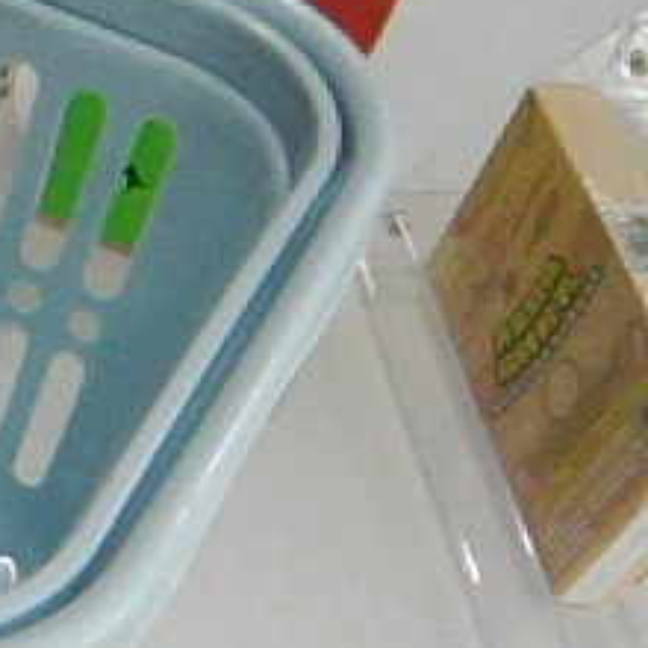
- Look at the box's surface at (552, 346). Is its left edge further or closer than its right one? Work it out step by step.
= Normal (right, down, forward): [-0.91, -0.08, -0.42]
Result: Further
